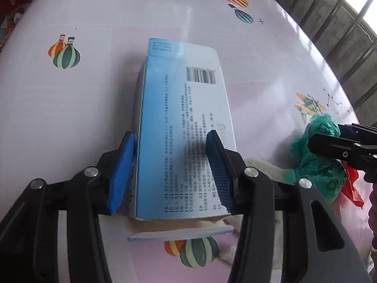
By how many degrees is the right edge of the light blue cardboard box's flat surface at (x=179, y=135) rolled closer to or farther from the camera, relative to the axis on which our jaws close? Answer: 11° farther.
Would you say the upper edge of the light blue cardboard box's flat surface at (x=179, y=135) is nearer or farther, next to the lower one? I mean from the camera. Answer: Farther.
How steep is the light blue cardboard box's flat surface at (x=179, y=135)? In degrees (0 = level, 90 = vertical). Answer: 2°.
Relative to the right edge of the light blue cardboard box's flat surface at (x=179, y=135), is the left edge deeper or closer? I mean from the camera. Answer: Closer.
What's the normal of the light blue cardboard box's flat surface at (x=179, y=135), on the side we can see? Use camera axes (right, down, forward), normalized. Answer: x=0.30, y=-0.33, z=-0.89
